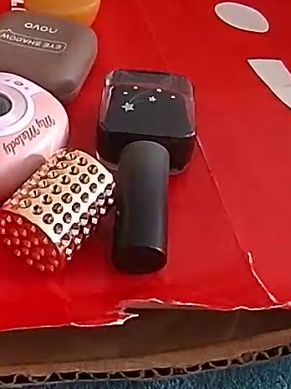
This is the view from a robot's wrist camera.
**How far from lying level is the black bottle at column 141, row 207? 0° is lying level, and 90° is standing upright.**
5°

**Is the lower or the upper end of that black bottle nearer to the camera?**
lower

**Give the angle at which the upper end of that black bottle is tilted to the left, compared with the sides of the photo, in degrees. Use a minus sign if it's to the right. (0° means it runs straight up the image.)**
-4

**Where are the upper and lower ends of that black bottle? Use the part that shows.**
column 145, row 141 and column 136, row 273

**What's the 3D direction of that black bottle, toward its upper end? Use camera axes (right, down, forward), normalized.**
[0.05, -0.83, 0.56]

